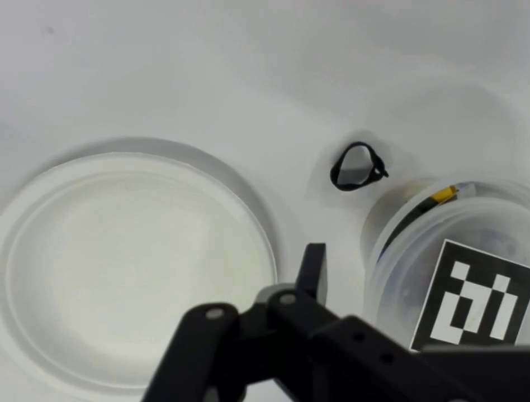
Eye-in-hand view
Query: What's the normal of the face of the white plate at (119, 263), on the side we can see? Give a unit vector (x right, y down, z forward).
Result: (-0.08, 0.23, -0.97)
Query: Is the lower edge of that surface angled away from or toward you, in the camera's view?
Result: away
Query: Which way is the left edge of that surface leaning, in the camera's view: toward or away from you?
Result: away
